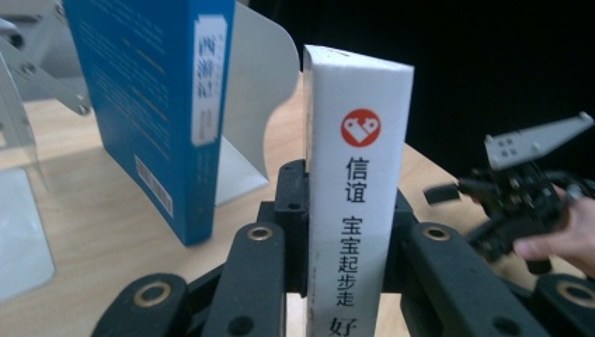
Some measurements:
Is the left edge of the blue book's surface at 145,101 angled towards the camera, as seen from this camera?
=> No
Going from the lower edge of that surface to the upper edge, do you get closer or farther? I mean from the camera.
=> Closer
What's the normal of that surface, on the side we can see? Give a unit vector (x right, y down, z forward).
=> x=-0.65, y=0.38, z=-0.66
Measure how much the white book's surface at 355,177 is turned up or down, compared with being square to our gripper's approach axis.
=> Down by 3°
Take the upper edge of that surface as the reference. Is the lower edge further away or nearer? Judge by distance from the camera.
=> Further away
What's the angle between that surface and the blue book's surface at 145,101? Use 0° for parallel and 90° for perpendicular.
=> 40°
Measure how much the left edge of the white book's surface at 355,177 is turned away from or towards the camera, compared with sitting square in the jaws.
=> Away from the camera by 1°
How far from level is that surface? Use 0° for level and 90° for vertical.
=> 71°
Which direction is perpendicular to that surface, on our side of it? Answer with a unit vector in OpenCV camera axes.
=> x=-0.02, y=0.36, z=-0.93
